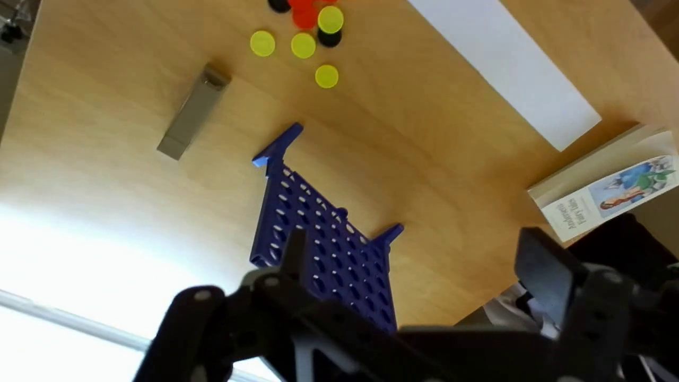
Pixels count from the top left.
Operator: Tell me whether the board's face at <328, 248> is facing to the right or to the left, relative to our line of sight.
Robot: right
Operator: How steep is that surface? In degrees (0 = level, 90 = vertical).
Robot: 89°
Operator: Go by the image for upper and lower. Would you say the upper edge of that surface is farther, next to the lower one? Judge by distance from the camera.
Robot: yes
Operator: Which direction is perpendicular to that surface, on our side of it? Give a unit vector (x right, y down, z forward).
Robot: [0.76, -0.52, -0.38]
